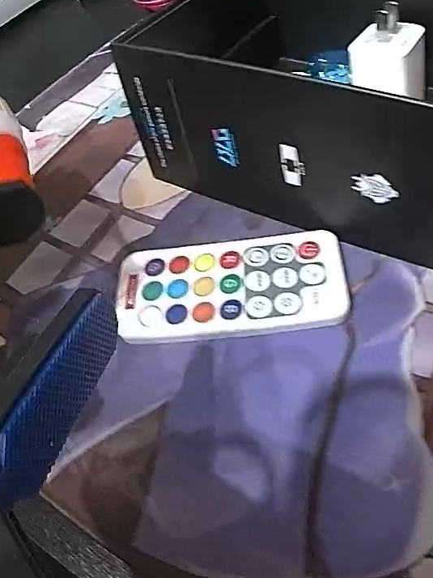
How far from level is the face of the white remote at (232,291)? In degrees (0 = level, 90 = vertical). 0 deg
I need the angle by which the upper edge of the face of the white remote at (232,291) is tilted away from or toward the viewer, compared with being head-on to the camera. away by 33 deg
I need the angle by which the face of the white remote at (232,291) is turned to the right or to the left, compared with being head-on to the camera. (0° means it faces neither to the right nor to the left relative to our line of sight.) left by 13 deg
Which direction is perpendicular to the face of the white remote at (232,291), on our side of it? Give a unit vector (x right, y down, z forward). [-0.22, -0.55, -0.81]
